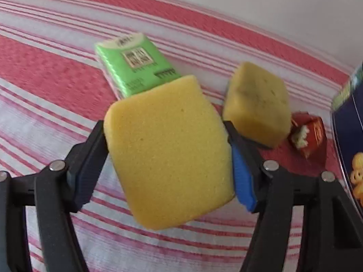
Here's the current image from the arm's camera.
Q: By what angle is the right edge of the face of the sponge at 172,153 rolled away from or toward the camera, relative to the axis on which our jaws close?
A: 2° away
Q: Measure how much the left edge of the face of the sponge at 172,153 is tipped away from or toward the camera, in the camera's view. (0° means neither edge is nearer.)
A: 5° toward
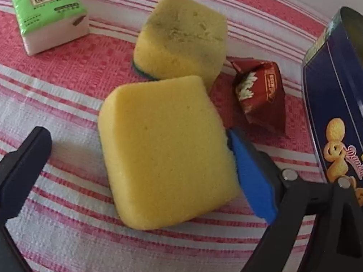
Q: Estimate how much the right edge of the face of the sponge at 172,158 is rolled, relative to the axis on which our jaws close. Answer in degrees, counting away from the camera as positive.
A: 8
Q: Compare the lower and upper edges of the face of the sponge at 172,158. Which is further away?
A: upper
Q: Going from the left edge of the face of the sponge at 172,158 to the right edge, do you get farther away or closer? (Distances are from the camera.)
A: farther away
